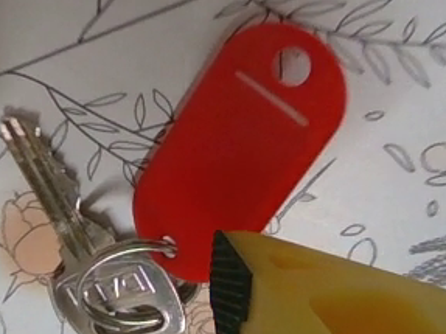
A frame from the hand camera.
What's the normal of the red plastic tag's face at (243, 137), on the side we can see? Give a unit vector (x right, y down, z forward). x=-0.04, y=0.38, z=-0.93
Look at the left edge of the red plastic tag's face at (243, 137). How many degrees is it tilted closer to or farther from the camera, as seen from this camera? 0 degrees.
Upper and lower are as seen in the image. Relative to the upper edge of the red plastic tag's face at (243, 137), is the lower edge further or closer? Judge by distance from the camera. Further.
